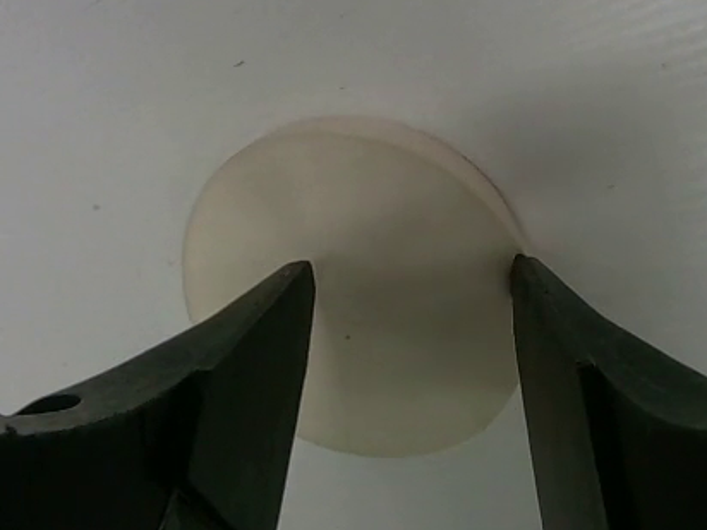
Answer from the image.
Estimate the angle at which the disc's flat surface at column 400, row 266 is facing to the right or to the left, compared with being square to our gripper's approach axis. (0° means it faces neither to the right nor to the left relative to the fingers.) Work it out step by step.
Normal (right, down, forward): x=-0.35, y=0.37, z=-0.86
Fingers: x=0.07, y=-0.83, z=0.55
Result: 17° left

